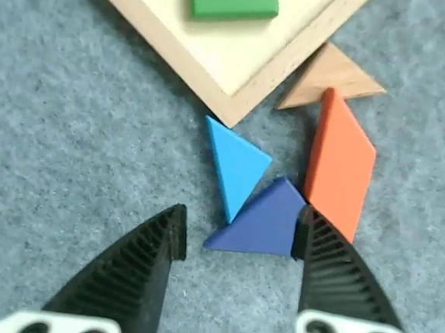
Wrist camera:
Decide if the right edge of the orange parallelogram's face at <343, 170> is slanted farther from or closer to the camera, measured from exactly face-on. Farther from the camera
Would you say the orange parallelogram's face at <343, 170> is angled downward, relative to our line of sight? Yes
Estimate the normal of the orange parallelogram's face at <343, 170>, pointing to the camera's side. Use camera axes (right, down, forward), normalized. (0.15, 0.27, -0.95)
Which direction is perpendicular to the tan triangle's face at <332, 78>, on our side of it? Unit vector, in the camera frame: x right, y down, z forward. (0.11, 0.22, -0.97)
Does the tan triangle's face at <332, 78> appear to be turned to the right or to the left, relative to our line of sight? To the right
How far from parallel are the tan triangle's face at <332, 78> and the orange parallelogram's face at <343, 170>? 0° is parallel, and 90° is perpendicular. 4 deg
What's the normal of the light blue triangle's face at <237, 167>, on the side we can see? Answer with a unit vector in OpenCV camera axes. (0.12, 0.16, -0.98)
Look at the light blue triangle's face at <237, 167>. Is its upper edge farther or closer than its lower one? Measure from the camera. Closer
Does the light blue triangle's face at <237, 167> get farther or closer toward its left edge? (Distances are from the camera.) Closer
